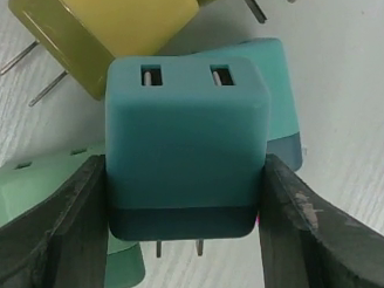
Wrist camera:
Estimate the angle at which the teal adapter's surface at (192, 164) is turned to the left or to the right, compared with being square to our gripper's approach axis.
5 deg right.
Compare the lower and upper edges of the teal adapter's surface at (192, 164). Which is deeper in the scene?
Lower.
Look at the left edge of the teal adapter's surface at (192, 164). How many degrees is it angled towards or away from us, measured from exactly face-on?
5 deg towards.
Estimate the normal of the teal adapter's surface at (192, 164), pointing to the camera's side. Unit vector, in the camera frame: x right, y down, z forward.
[0.07, 0.46, -0.88]
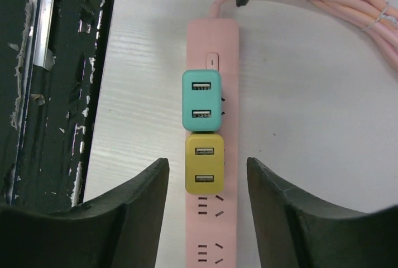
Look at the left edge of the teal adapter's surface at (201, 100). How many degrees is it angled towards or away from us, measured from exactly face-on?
2 deg away.
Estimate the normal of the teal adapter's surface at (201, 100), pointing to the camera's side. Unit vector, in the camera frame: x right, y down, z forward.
[-0.04, 0.02, -1.00]
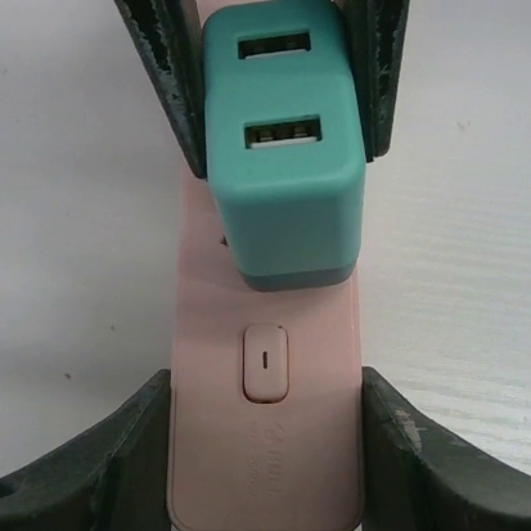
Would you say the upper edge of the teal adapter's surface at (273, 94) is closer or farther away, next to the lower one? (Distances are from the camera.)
Farther away.
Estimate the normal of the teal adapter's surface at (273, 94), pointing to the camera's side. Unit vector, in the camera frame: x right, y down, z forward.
[-0.09, -0.34, -0.94]
